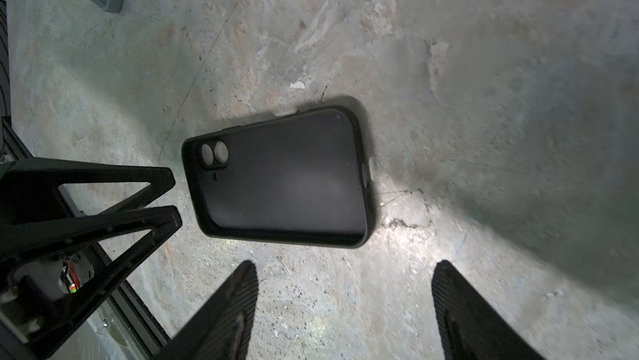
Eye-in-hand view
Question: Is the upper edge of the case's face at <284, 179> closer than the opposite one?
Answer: yes

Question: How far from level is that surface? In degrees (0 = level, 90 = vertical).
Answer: 1 degree

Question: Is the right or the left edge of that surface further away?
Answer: left

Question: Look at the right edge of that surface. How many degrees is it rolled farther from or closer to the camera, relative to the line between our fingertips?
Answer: 27 degrees closer

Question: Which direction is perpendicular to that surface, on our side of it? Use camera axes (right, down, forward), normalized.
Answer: [-0.52, 0.27, -0.81]

